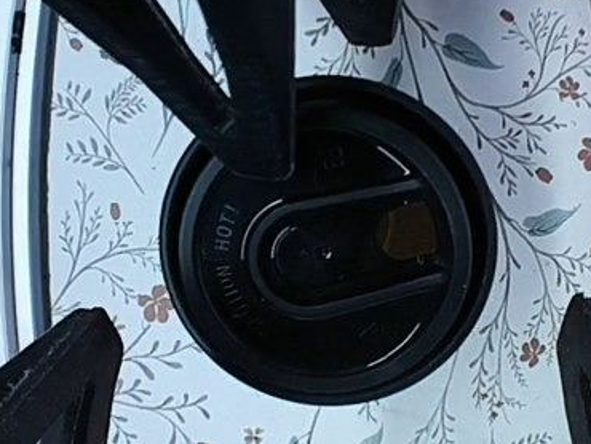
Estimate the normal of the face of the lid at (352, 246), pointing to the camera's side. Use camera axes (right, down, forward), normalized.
[-0.06, 0.09, -0.99]
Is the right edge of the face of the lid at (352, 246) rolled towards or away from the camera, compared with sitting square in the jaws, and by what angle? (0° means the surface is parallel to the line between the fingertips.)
1 degree away
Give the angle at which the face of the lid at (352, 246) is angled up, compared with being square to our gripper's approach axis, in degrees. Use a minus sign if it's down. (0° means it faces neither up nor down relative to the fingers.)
36
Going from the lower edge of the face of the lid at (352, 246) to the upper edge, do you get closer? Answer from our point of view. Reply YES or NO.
YES
